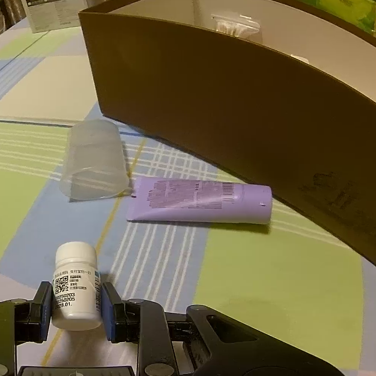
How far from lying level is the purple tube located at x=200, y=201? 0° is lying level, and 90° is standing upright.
13 degrees
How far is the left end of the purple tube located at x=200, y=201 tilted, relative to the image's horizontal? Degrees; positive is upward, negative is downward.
3
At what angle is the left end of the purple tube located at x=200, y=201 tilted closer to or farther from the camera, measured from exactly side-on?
9 degrees farther from the camera
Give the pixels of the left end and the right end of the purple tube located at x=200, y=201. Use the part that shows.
x=127, y=198 and x=271, y=206
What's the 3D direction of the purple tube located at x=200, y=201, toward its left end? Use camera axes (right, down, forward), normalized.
(-0.98, -0.02, 0.18)
